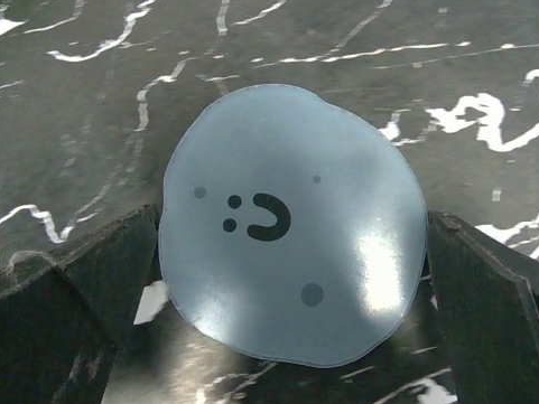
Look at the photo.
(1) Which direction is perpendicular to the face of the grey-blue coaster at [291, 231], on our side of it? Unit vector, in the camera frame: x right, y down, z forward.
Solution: x=-0.12, y=-0.02, z=-0.99
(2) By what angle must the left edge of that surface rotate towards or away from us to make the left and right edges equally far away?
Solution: turn it 4° towards us
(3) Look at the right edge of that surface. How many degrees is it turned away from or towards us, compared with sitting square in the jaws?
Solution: 3° towards
